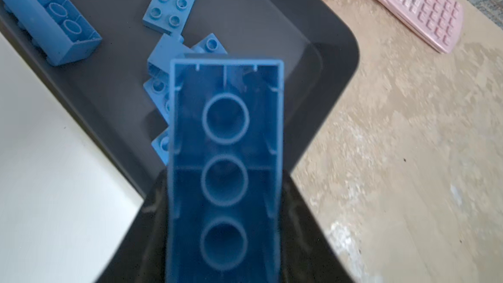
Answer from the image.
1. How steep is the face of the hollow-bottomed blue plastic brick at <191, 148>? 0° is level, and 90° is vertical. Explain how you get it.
Normal (right, down, forward): x=0.11, y=0.26, z=-0.96
Up: x=0.33, y=-0.06, z=-0.94
Result: 23°
